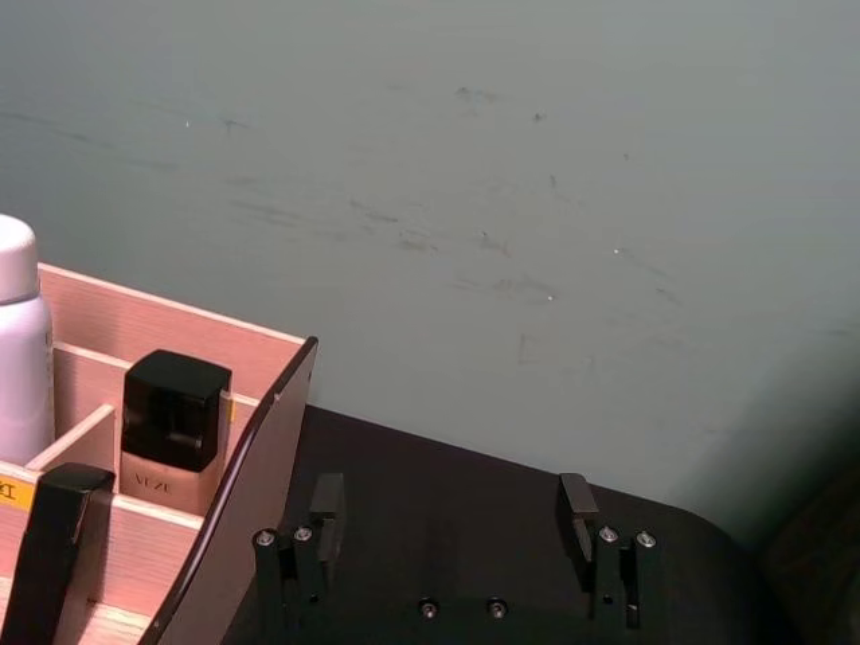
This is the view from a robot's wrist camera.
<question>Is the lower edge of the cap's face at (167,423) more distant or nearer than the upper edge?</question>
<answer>More distant</answer>
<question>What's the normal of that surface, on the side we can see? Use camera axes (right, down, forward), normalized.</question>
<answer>[-0.06, 0.38, -0.92]</answer>
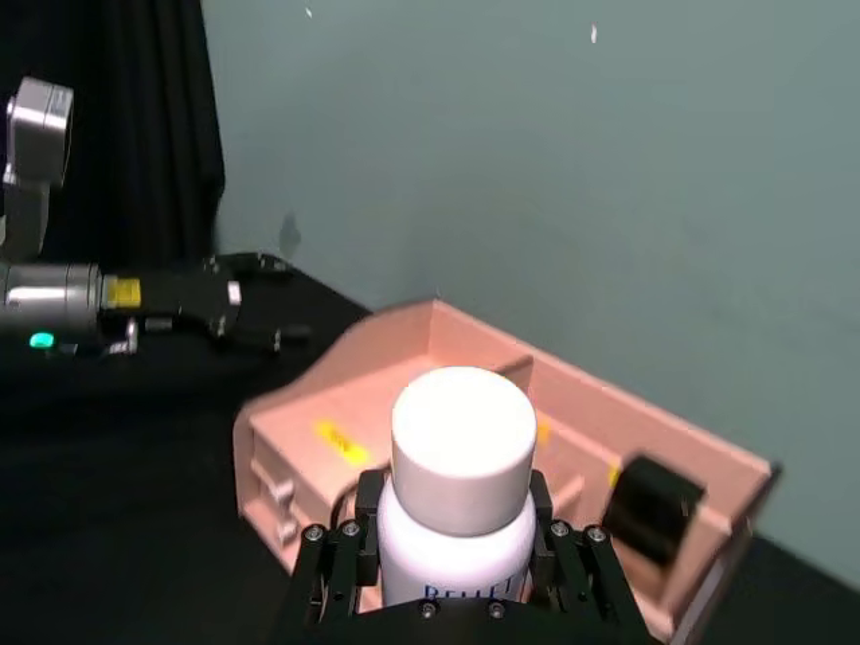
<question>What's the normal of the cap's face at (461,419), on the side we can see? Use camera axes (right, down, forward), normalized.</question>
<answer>[-0.02, -0.80, -0.60]</answer>
